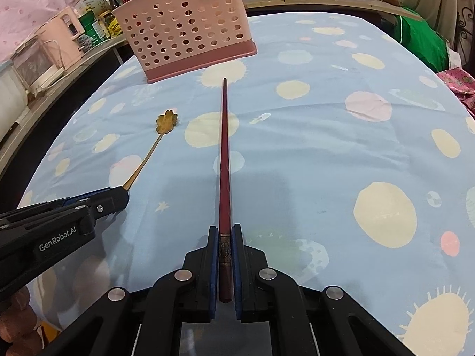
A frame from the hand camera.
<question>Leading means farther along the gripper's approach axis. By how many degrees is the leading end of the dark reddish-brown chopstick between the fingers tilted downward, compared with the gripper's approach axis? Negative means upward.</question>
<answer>-35</answer>
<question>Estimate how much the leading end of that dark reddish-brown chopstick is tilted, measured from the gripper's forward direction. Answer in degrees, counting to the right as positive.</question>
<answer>0</answer>
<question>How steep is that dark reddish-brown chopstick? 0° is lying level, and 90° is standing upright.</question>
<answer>4°</answer>
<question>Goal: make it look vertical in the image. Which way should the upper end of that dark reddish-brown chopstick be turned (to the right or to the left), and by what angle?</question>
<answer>0°</answer>
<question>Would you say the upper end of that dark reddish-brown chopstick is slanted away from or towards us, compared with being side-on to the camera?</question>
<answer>Away</answer>
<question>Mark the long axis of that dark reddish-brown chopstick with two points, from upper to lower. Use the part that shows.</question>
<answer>(224, 78) and (225, 302)</answer>
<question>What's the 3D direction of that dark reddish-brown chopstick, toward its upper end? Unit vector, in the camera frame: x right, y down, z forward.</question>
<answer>x=-0.04, y=-0.76, z=0.65</answer>
